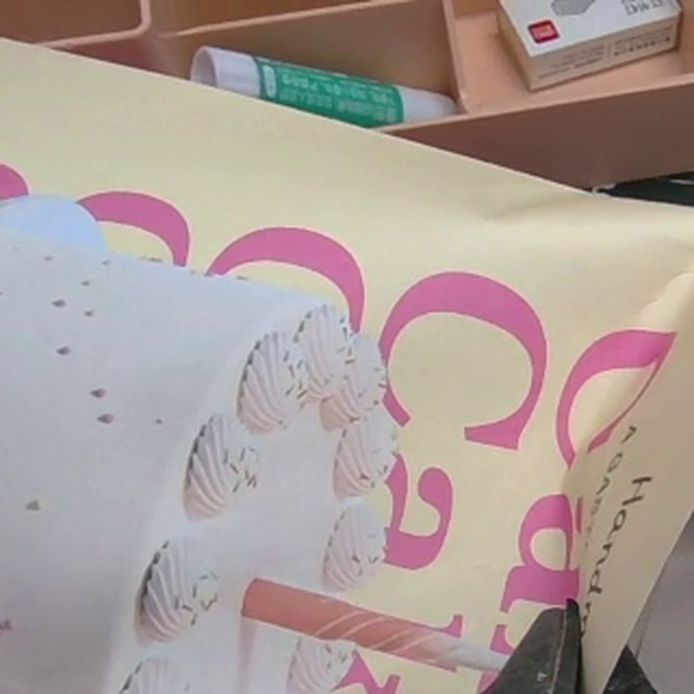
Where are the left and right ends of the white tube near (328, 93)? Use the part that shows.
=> (191, 67) and (455, 117)
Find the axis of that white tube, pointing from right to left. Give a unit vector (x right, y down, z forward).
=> x=-0.89, y=0.02, z=-0.46
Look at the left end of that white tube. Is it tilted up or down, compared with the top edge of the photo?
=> up
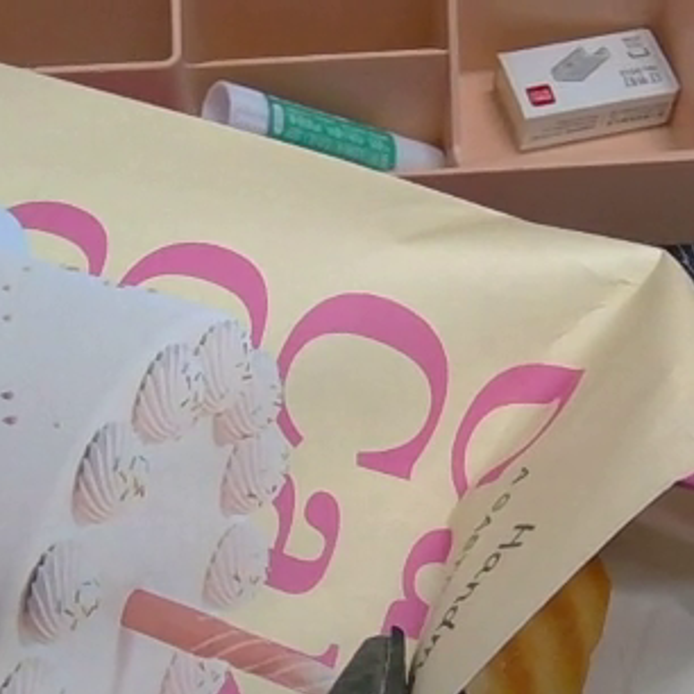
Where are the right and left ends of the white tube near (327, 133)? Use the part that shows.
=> (444, 167) and (204, 97)
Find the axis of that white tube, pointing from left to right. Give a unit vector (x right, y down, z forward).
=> x=0.84, y=0.11, z=0.54
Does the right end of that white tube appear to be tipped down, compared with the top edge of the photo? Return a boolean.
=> true
